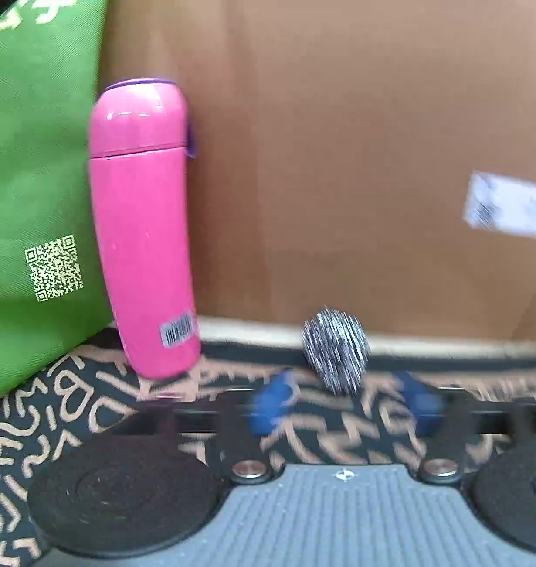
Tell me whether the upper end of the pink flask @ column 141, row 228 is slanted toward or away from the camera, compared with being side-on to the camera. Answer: toward the camera
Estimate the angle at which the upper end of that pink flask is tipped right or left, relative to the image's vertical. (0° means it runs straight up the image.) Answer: left by 5°
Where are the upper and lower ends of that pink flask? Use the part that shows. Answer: column 141, row 78 and column 169, row 376
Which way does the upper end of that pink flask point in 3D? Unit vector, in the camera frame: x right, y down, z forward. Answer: [-0.02, -0.91, -0.41]
